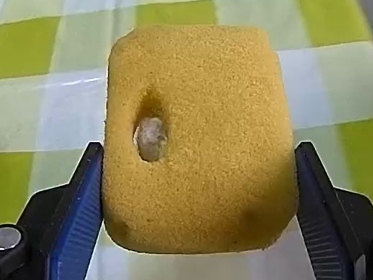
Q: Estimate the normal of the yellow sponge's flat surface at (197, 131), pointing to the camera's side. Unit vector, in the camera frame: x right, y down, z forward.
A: x=-0.01, y=-0.33, z=-0.94
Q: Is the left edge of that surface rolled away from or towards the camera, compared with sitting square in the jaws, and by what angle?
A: Towards by 1 degree.
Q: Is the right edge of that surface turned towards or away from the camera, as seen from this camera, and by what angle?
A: Away by 1 degree.
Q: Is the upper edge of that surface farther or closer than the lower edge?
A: Farther.
